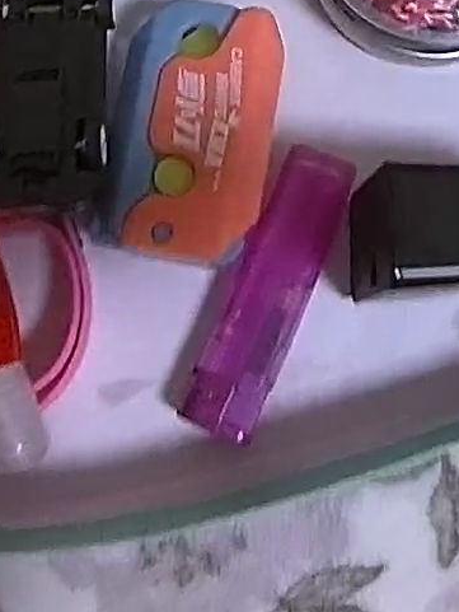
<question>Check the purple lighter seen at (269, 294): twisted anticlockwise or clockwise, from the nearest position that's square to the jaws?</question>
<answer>clockwise</answer>
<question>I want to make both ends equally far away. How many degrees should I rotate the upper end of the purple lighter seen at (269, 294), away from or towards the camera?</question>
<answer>turn it 7° towards the camera</answer>
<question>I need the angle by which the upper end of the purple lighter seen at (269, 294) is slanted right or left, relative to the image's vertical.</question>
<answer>23° right</answer>
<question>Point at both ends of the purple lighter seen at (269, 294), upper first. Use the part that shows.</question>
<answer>(327, 154) and (207, 431)</answer>
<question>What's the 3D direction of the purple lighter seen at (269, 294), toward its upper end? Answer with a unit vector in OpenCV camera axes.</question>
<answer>[0.39, -0.92, 0.08]</answer>
